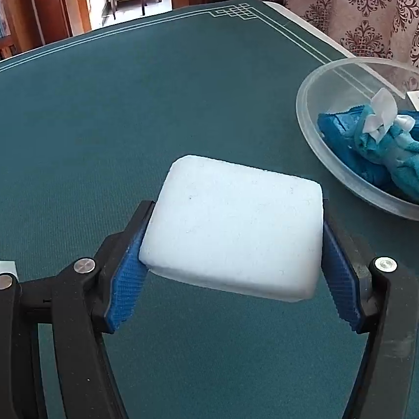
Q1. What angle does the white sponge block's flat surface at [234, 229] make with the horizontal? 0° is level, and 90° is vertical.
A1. 10°

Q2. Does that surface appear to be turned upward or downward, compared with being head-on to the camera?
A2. upward

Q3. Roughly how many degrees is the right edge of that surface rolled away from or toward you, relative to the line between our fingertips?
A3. 7° away from me

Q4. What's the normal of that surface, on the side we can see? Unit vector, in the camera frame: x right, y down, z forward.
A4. (0.05, -0.40, -0.91)

